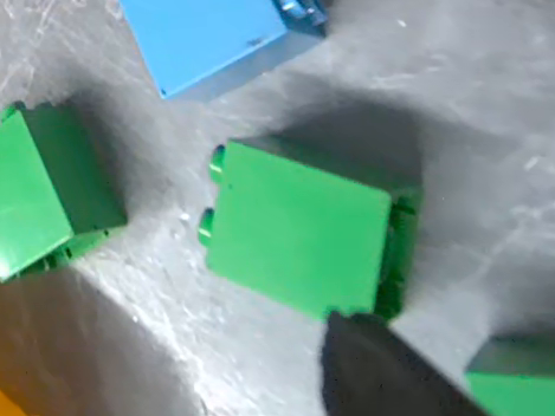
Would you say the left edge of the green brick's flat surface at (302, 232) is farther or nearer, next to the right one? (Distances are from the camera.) farther
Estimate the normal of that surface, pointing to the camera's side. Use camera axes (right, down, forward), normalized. x=-0.34, y=0.09, z=-0.94
